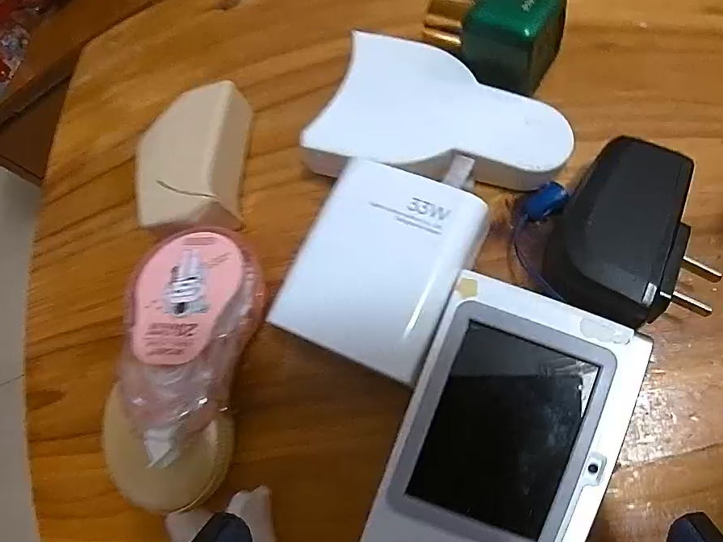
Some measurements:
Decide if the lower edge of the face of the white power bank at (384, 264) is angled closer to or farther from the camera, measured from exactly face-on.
closer
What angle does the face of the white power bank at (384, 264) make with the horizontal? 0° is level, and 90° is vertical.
2 degrees
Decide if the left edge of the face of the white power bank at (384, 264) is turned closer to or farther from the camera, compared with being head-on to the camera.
farther
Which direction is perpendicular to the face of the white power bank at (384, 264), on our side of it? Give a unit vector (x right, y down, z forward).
(-0.22, -0.31, -0.93)
